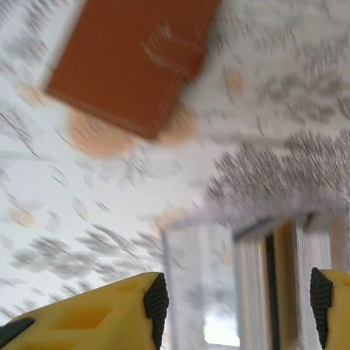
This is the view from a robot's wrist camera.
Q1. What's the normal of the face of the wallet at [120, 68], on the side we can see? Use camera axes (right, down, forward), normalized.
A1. (-0.16, 0.01, -0.99)

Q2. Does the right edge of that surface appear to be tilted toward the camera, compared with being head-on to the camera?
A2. Yes

